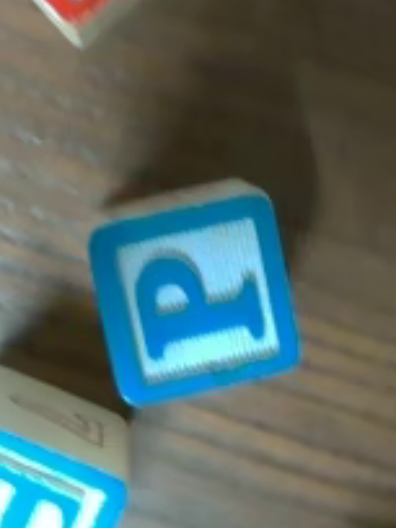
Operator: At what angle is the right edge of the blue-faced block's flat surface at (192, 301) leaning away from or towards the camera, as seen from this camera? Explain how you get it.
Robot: Normal (right, down, forward): [0.08, 0.15, -0.98]
Result: away by 4°
